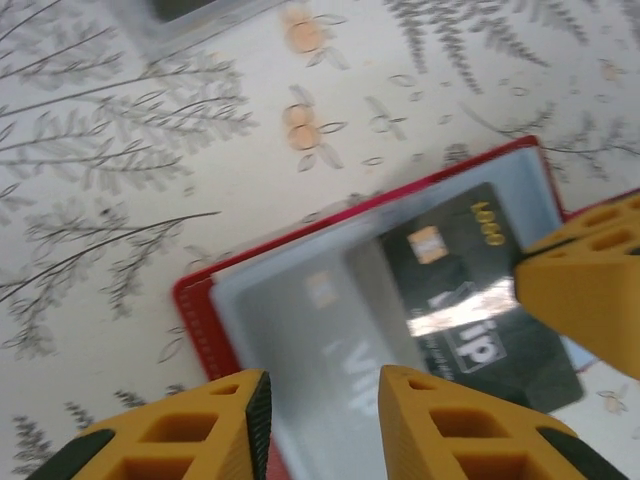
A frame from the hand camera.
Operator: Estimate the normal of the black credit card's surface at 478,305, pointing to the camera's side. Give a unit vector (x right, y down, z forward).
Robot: x=-0.01, y=0.12, z=-0.99
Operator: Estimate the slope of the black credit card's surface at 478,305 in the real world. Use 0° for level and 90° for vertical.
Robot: 22°
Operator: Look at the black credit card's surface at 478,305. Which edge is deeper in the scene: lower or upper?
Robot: the lower edge
